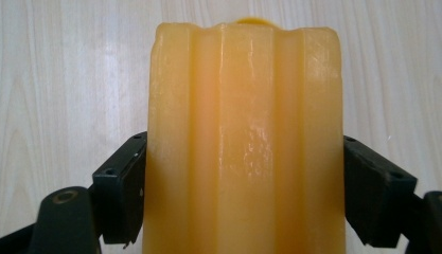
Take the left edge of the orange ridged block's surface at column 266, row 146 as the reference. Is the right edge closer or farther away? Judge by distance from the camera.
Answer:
Farther away
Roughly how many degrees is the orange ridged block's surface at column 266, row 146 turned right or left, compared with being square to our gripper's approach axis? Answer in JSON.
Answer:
{"direction": "right", "degrees": 4}
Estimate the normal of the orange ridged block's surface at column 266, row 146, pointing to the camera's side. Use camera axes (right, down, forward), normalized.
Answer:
[0.10, -0.06, -0.99]
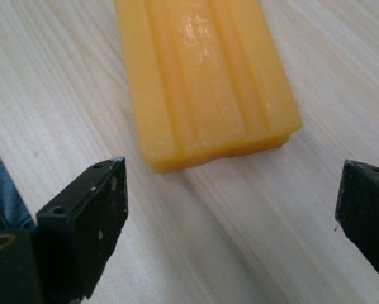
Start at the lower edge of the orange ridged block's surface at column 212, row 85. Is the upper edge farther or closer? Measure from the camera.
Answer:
Farther
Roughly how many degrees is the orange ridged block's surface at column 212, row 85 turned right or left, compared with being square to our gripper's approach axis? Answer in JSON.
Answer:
{"direction": "right", "degrees": 2}
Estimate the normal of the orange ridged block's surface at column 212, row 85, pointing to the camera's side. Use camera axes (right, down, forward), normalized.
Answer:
[-0.02, -0.24, -0.97]
